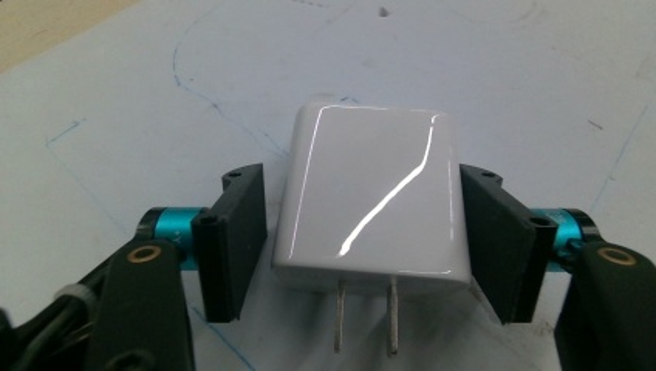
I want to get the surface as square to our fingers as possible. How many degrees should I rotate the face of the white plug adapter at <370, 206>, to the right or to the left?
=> turn it 1° left
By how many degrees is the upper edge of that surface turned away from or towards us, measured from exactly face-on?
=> 22° away
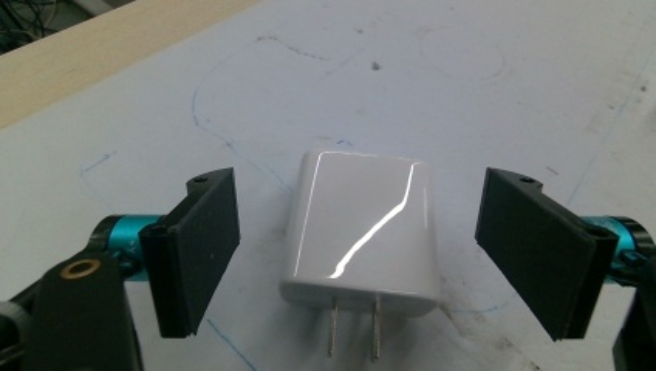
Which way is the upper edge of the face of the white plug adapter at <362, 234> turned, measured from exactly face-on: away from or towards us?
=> away
